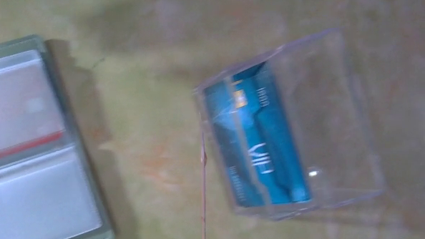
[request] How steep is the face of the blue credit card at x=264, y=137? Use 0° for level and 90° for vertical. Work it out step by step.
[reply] Normal (right, down, forward): x=-0.54, y=0.14, z=-0.83
Up: x=0.16, y=-0.09, z=-0.98
Result: 44°.
